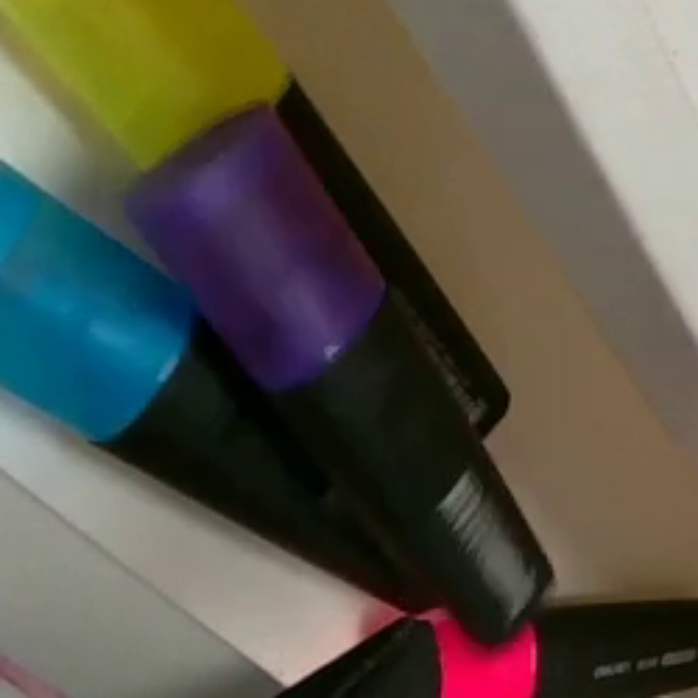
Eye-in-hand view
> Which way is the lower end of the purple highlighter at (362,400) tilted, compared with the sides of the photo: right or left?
right
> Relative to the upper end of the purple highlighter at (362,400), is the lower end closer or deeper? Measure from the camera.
deeper
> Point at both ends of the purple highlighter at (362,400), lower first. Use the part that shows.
(520,630) and (186,142)
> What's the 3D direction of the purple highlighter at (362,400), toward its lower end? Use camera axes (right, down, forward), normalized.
(0.49, 0.77, 0.41)
